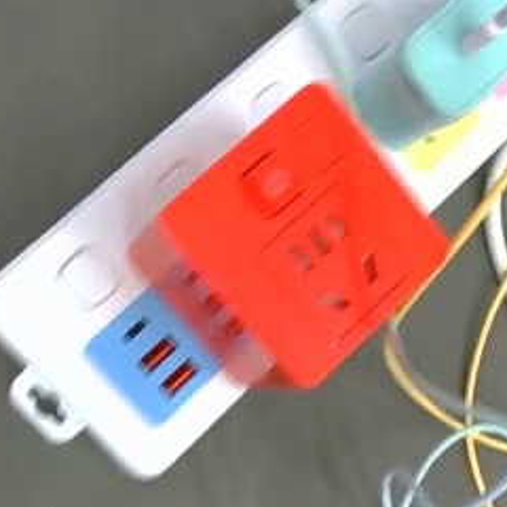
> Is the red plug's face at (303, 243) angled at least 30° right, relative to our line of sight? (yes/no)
no
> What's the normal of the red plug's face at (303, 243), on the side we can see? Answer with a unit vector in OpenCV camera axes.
(0.25, -0.13, -0.96)
